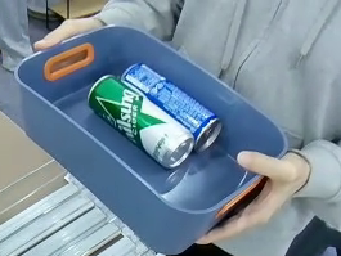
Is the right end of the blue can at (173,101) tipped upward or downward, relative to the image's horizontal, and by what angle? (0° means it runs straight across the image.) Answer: Downward by 37°
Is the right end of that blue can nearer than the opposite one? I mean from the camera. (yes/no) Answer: Yes
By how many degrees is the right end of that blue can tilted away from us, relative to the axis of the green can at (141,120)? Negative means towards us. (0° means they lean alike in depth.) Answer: 1
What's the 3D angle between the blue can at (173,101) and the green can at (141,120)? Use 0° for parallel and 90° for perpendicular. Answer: 2°
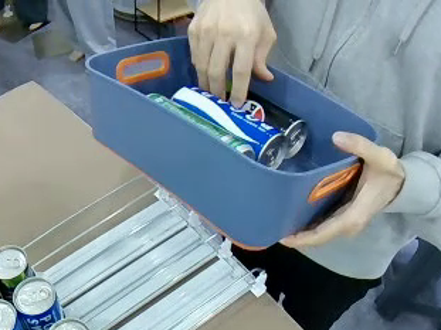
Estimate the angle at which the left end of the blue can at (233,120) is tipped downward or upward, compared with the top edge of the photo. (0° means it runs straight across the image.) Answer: Upward by 30°
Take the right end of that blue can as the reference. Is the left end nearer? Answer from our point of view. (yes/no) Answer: No
